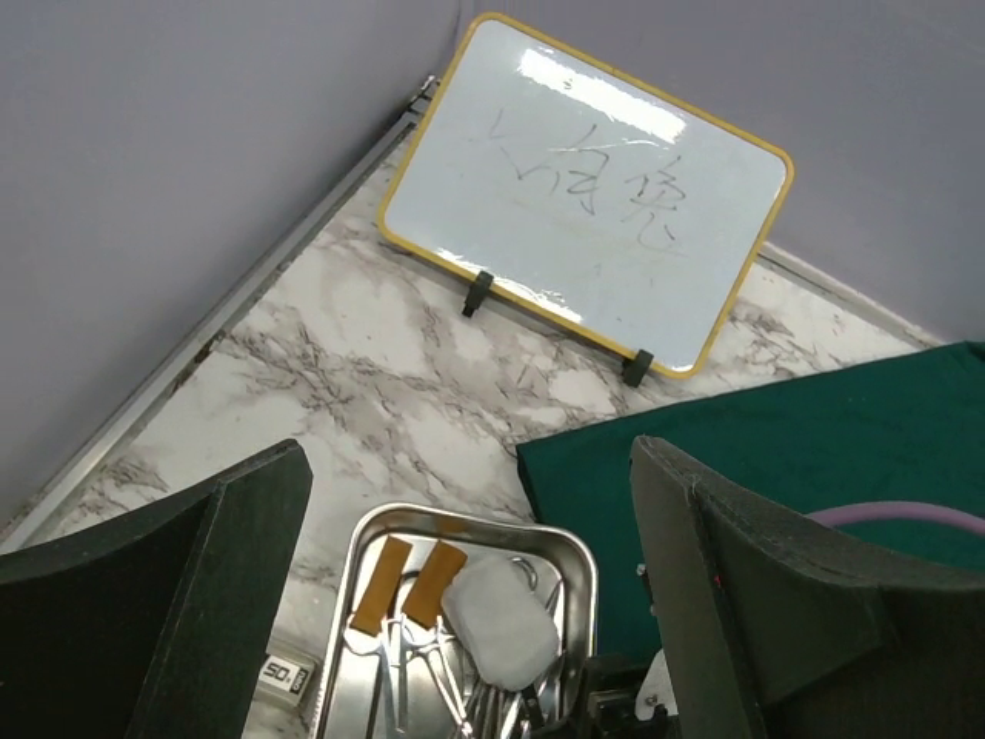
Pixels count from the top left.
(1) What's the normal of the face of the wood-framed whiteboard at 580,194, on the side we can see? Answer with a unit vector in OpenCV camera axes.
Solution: (-0.01, -0.02, -1.00)
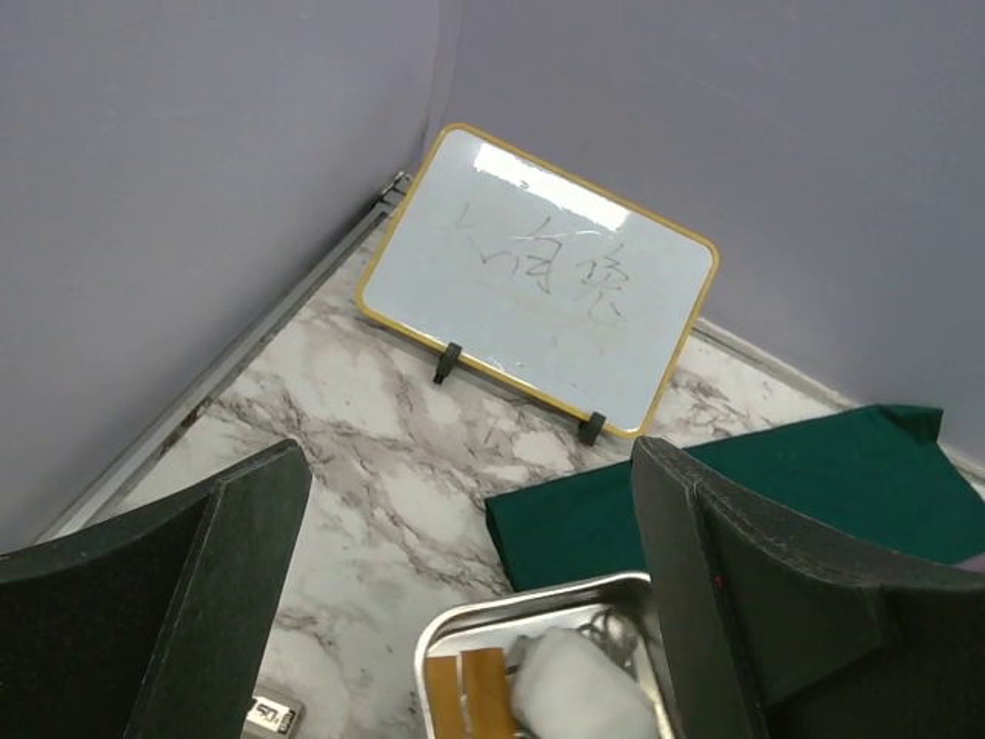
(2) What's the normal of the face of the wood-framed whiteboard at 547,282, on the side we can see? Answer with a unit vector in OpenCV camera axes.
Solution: (0.06, -0.15, -0.99)
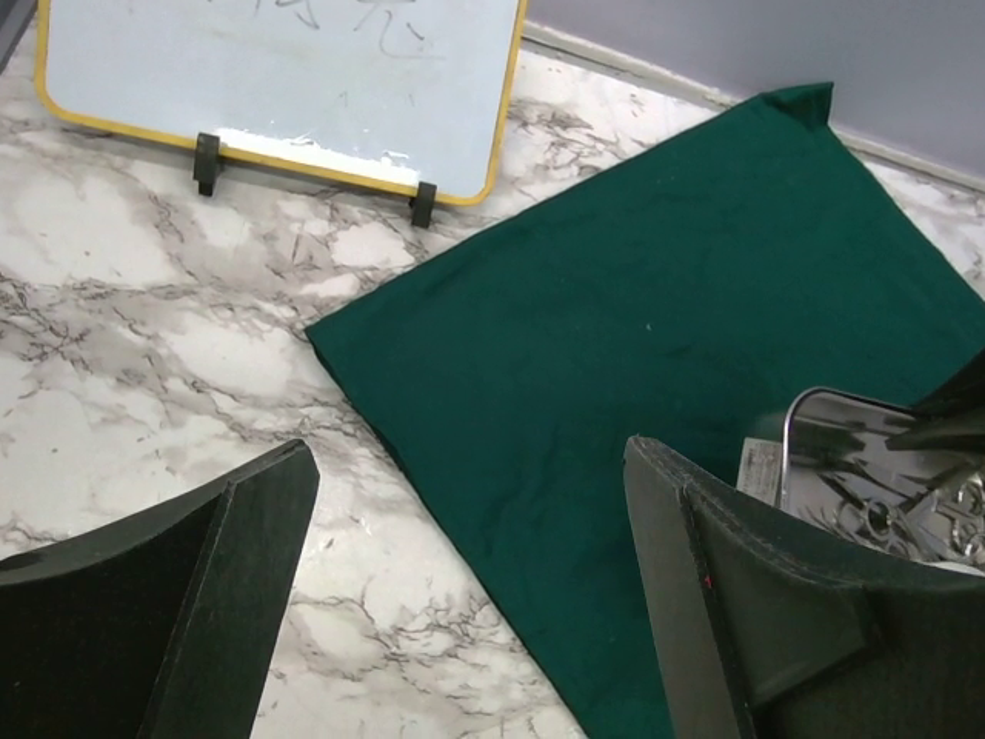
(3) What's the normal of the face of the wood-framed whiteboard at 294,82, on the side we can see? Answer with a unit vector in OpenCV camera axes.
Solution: (0.20, 0.16, -0.97)
